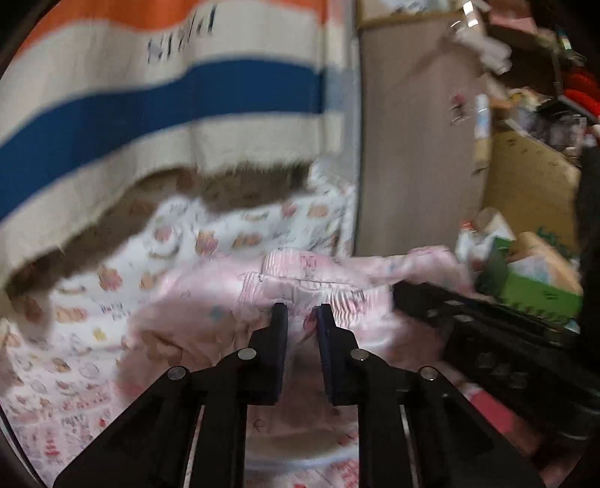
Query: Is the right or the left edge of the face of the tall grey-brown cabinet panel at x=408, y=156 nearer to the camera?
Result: the right edge
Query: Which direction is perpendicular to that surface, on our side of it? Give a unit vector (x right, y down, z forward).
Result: (-0.76, 0.32, -0.57)
